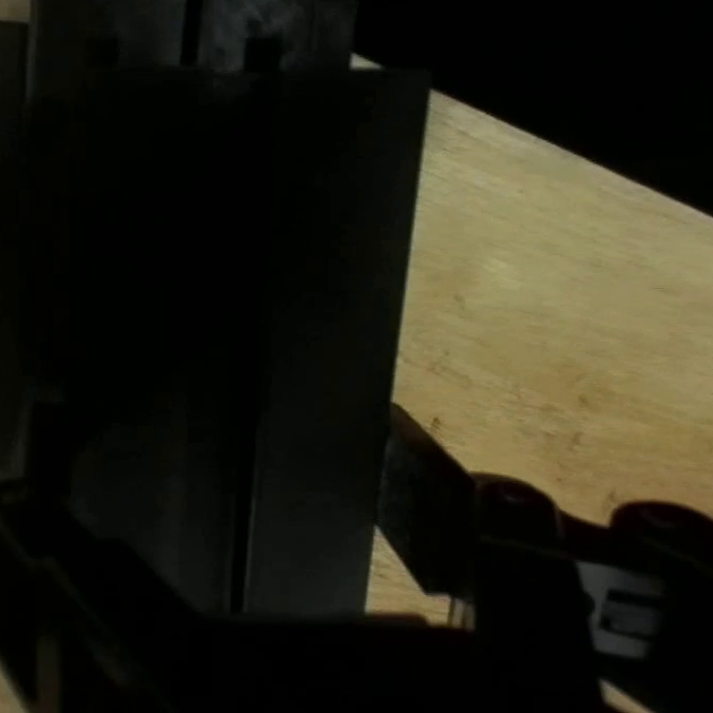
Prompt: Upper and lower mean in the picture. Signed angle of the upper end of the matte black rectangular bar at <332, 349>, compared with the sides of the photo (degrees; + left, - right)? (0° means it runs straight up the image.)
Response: -7

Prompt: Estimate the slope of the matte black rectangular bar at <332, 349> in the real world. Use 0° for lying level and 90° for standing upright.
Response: 0 degrees

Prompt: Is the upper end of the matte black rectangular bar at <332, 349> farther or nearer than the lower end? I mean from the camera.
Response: nearer

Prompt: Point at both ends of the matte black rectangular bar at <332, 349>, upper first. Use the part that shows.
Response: <365, 71> and <299, 622>

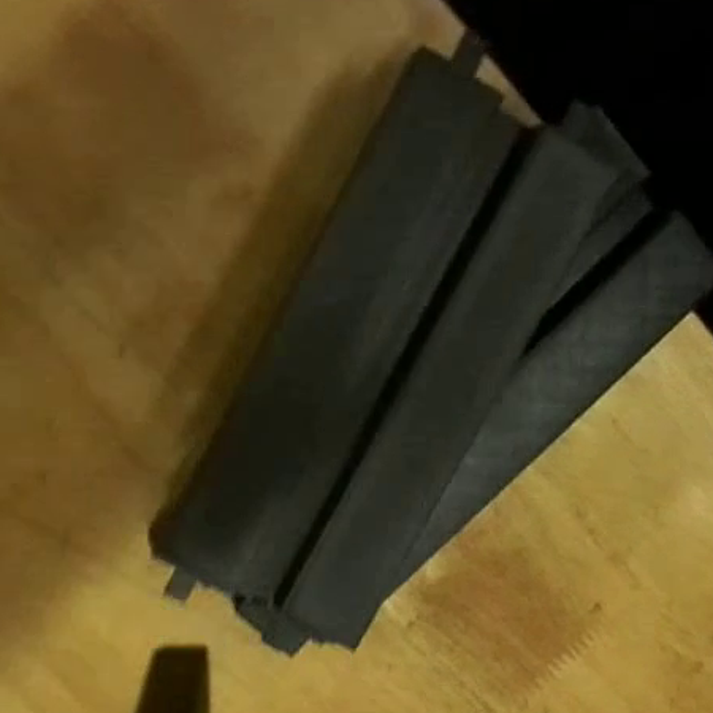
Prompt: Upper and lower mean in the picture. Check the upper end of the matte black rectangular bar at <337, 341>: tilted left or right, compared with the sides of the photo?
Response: right

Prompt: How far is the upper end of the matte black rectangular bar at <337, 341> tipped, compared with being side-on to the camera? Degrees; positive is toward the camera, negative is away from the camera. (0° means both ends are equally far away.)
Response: 1

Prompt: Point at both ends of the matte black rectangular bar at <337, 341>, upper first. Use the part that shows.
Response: <469, 72> and <214, 589>

